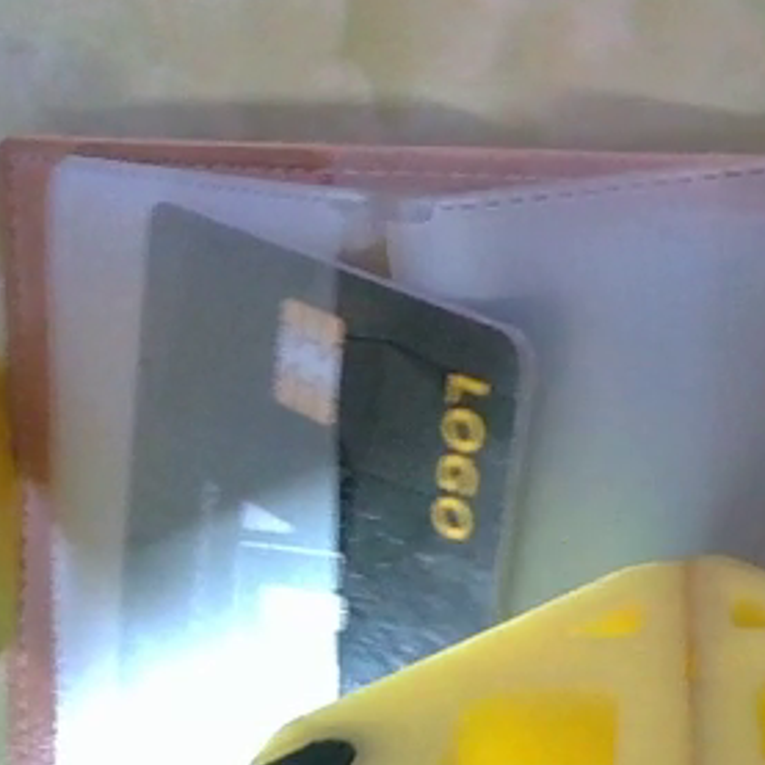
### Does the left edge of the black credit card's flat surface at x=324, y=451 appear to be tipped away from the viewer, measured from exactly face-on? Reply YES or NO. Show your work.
Normal (right, down, forward): x=-0.61, y=0.20, z=-0.77
Result: YES

